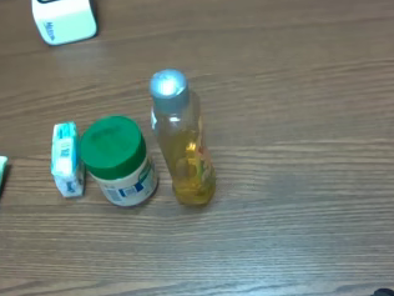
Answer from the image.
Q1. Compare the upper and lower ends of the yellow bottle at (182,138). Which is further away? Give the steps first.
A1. Ends: upper (161,71); lower (202,205)
Axis, lower to upper (right, down, forward): (-0.18, -0.66, -0.73)
Result: the lower end

